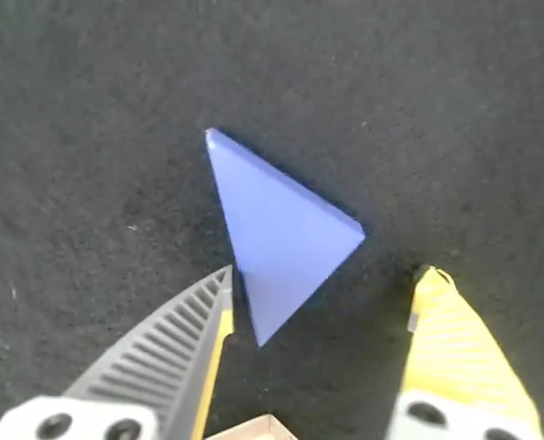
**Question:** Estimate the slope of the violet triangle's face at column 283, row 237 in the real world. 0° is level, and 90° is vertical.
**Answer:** 2 degrees.

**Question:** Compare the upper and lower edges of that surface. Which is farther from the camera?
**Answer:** Lower.

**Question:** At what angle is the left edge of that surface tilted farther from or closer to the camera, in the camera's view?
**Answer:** Closer by 1 degree.

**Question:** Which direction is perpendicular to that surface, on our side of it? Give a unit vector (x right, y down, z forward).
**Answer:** (-0.01, 0.50, -0.86)

